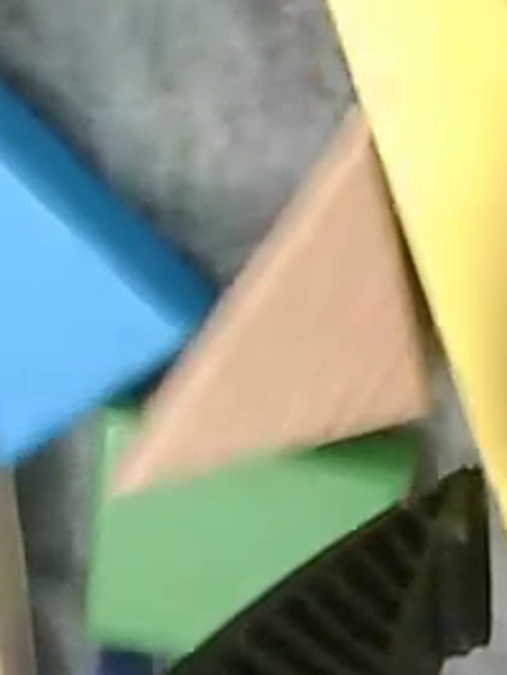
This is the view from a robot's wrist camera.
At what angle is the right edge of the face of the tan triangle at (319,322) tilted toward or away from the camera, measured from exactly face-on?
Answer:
toward by 15°
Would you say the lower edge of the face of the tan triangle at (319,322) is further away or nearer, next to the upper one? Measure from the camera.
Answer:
further away
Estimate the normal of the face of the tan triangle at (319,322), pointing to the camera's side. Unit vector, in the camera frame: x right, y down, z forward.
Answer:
x=-0.27, y=0.48, z=-0.83
